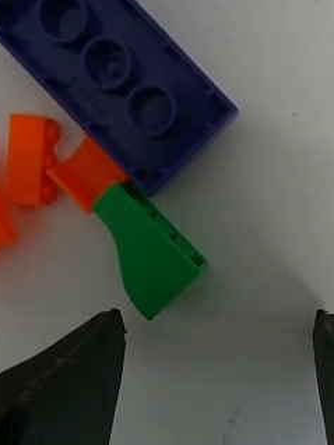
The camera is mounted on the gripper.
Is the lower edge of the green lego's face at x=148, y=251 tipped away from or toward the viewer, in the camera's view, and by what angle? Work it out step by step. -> Normal (right, down, forward): (-0.21, 0.08, -0.97)
Result: away from the viewer by 8 degrees
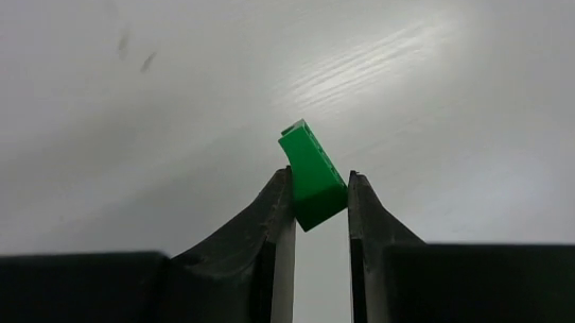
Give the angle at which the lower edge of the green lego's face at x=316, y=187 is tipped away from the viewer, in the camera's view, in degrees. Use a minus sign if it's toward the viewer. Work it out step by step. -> Normal (right, down, forward): (-0.04, 0.19, -0.98)
Result: 14
